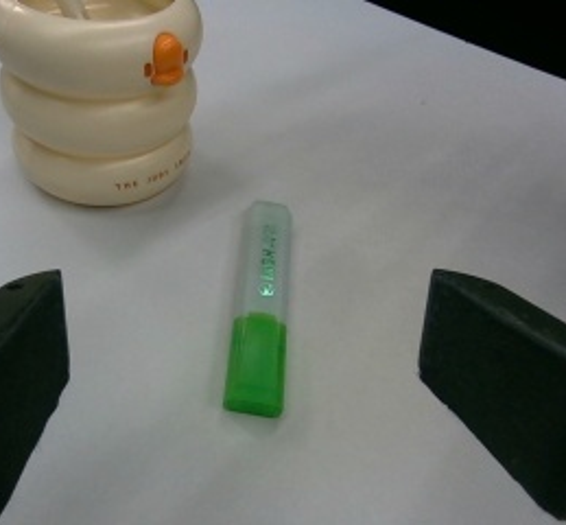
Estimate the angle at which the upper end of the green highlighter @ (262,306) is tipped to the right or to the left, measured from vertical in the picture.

right by 4 degrees

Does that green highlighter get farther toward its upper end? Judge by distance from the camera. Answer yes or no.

yes

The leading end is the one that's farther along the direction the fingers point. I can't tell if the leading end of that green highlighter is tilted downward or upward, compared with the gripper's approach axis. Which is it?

up

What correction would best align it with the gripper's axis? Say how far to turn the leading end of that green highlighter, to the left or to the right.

turn it left by 9 degrees

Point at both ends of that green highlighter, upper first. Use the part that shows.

(269,203) and (254,414)

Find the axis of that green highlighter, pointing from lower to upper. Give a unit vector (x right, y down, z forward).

[0.03, -0.74, 0.68]

